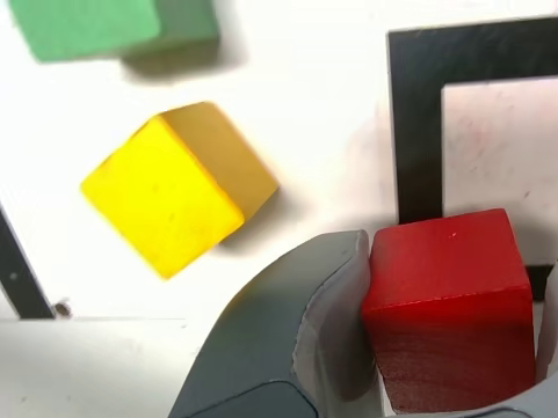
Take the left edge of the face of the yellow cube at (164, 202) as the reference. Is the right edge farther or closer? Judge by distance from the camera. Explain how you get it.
Normal (right, down, forward): (-0.26, 0.33, -0.91)
Result: Closer
